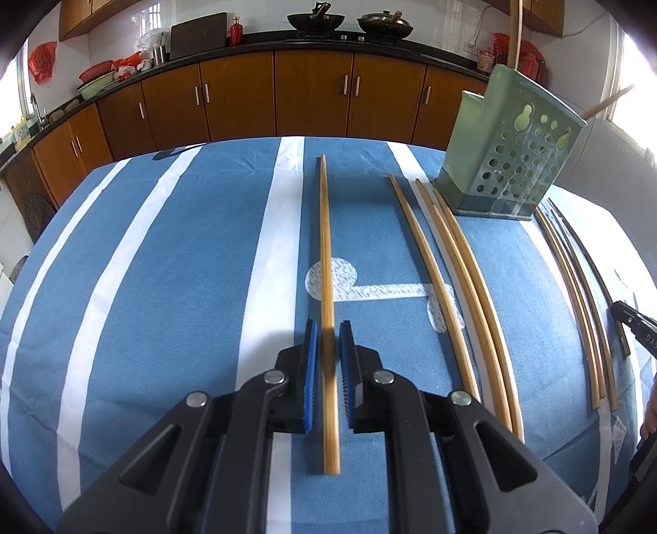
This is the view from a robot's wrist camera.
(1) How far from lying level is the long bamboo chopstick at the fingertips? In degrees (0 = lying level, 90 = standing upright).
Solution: 0°
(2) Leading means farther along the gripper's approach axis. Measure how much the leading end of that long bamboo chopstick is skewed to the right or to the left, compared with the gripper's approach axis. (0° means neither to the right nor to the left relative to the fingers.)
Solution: left by 2°
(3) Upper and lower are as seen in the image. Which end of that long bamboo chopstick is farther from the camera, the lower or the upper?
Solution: upper
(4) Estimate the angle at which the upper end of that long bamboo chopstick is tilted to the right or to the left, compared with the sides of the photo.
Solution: left by 2°
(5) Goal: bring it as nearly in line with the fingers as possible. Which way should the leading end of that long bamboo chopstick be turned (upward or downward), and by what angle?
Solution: turn it down by 36°
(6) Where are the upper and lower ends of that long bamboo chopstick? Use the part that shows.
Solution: (323, 155) and (332, 474)
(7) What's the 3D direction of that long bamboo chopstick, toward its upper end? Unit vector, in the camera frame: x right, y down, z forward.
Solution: [-0.03, -0.78, 0.63]
